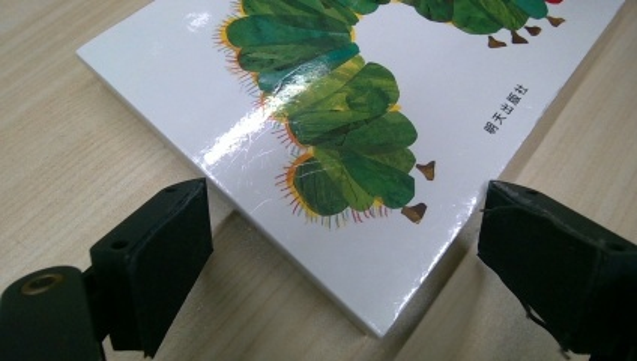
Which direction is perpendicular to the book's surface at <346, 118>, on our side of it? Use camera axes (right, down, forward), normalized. [0.06, -0.34, -0.94]
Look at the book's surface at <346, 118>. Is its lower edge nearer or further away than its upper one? nearer
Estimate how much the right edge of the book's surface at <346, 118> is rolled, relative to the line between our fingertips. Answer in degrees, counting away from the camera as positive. 3
